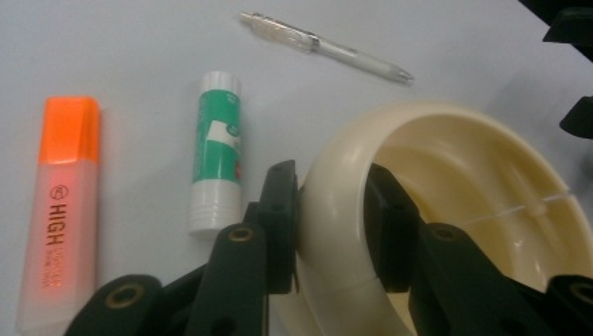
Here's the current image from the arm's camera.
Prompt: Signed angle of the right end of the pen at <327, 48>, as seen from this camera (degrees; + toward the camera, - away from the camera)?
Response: -8

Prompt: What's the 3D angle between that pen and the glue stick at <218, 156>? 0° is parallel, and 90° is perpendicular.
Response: 76°

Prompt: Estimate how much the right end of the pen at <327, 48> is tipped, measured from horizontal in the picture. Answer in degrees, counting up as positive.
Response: -20

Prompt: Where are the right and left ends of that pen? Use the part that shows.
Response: <413, 79> and <240, 17>

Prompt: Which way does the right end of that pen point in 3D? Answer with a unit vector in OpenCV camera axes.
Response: [0.95, 0.28, 0.14]

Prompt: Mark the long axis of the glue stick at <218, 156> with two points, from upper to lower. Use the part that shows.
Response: <223, 72> and <214, 238>

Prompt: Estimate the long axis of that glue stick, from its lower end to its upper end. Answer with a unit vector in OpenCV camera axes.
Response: [-0.05, -0.92, 0.40]

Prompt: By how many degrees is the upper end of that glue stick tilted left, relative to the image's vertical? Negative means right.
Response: -3

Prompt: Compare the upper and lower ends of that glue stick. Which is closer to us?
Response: lower

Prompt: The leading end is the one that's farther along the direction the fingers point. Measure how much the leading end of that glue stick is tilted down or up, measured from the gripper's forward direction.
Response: up by 49°

